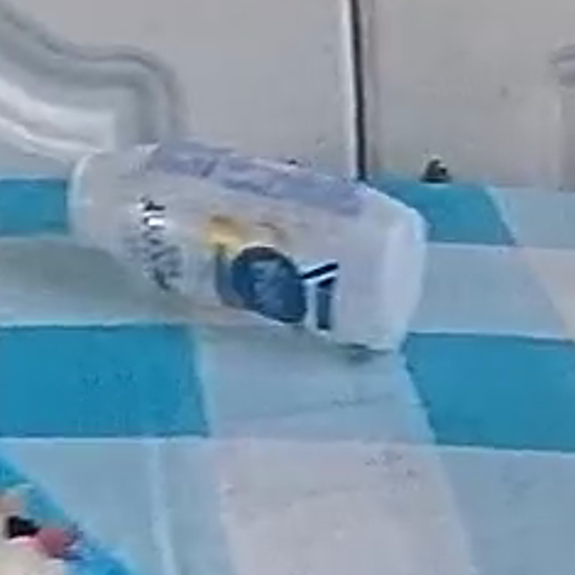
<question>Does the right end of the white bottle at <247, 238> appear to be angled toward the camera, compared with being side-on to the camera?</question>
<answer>yep</answer>
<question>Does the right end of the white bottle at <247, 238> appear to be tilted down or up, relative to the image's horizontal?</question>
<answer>down</answer>
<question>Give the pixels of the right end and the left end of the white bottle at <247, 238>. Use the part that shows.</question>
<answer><419, 295> and <71, 189></answer>
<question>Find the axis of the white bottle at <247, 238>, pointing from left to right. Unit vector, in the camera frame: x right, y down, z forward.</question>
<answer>[0.92, 0.25, -0.30]</answer>
